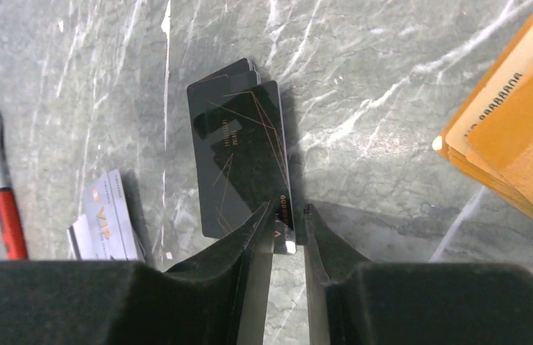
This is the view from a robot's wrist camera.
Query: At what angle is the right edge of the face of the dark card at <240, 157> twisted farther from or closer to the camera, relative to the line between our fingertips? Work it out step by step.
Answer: Normal (right, down, forward): [-0.65, 0.07, -0.76]
Line between the fingertips: [0.99, 0.00, -0.12]
Result: closer by 34°
